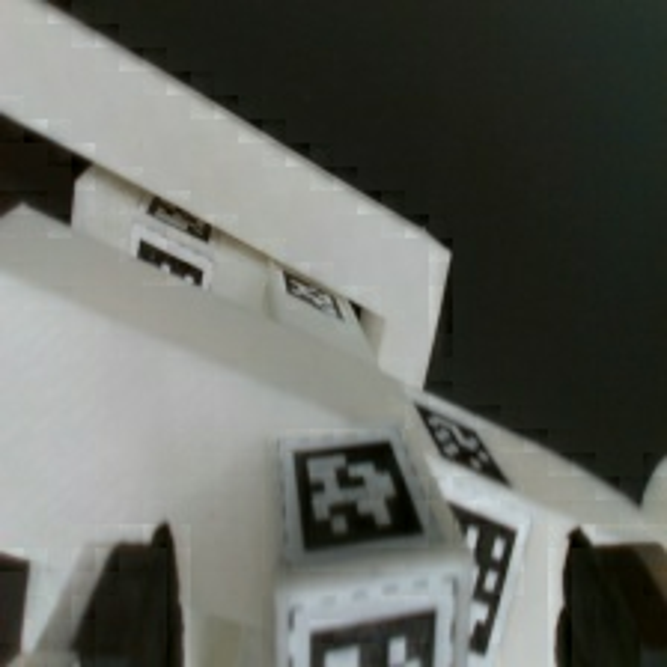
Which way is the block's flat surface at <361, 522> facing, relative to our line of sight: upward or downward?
Up.

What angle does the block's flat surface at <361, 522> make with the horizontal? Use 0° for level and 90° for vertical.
88°.

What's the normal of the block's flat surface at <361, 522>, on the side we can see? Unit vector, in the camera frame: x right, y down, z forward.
[0.03, -0.95, -0.30]

